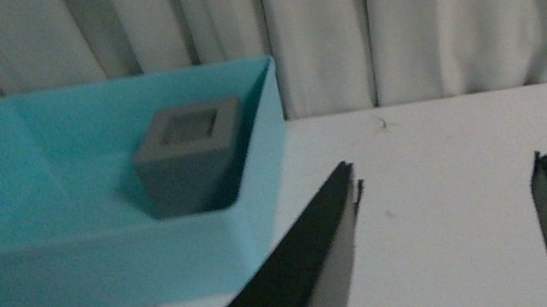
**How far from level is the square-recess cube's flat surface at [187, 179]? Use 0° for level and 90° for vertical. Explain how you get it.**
Normal (right, down, forward): [-0.06, 0.63, -0.77]
Up: [-0.24, -0.75, -0.62]
Result: 89 deg

